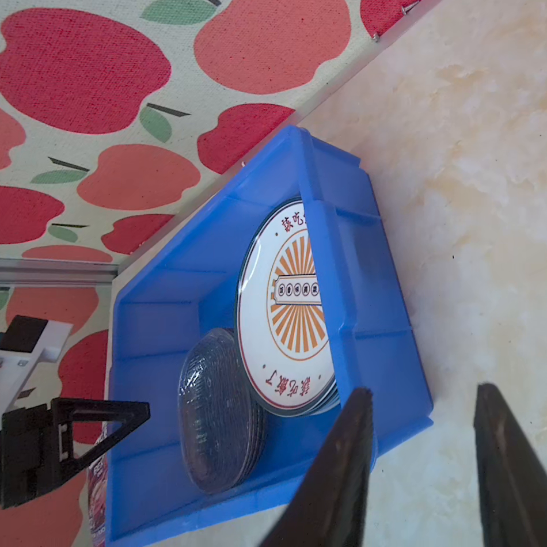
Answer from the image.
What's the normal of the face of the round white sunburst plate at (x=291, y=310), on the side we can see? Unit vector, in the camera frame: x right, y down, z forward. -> [-0.82, -0.10, -0.57]
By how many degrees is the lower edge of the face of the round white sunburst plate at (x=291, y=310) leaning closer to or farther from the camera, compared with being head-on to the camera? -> 3° closer
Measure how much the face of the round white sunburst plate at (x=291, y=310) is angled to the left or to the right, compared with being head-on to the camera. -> 53° left
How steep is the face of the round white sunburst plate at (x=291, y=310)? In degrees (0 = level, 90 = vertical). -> 2°
